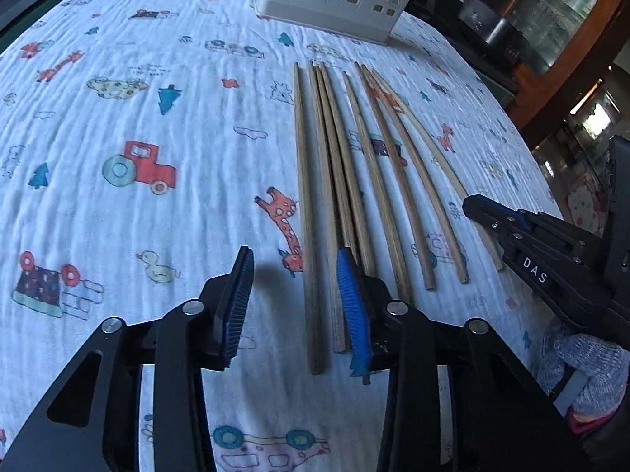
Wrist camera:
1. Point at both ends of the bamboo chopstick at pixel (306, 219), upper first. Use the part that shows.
(295, 63) and (315, 374)
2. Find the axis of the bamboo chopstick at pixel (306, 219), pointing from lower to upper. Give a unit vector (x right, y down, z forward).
[-0.07, -0.93, 0.37]
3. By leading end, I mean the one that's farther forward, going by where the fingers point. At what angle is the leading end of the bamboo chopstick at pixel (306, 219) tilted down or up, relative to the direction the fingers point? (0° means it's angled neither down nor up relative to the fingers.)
up by 42°
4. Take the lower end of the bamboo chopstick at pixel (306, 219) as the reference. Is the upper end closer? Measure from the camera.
no
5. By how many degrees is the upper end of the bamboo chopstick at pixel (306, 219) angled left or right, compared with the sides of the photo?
left by 4°
